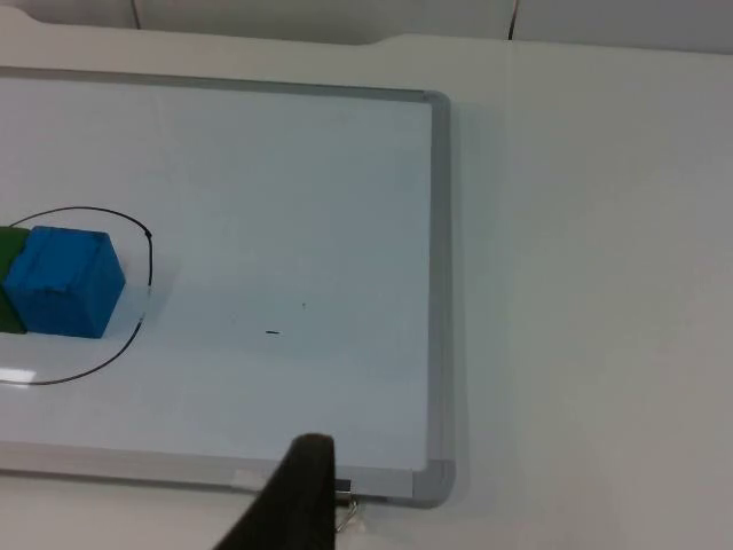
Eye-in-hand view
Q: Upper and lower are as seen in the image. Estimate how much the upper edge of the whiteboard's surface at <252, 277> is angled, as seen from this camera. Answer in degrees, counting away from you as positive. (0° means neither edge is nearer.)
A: 41
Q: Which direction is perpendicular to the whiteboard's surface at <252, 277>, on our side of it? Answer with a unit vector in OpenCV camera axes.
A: x=0.02, y=-0.66, z=-0.75
